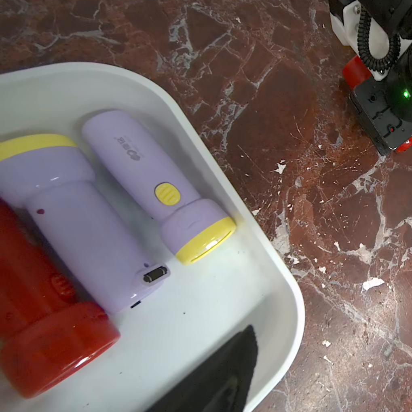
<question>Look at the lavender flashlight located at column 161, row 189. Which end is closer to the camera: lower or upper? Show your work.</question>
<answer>Ends: upper column 94, row 115; lower column 214, row 249
Axis, lower to upper (right, down, forward): (-0.60, -0.76, 0.25)
Result: The lower end</answer>
